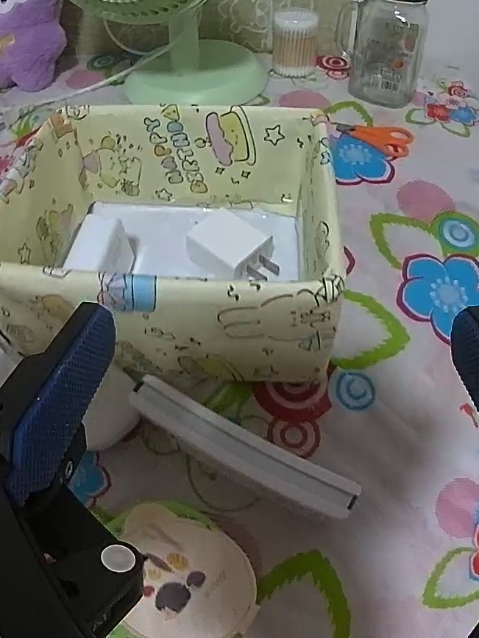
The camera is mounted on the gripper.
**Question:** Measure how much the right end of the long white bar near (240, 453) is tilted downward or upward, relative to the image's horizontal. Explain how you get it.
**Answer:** Ends: right (353, 508); left (132, 387)
Result: 29° down

